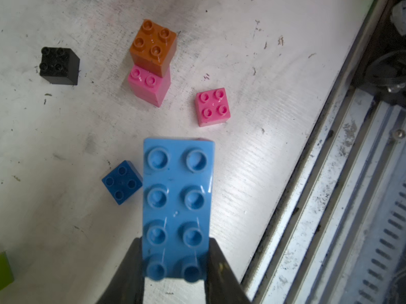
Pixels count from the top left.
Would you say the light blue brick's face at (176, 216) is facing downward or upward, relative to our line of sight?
Down.

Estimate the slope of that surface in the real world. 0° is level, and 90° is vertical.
10 deg.

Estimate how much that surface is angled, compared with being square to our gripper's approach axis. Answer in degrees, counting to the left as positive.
-2

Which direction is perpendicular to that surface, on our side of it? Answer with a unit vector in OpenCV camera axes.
[0.19, 0.10, -0.98]

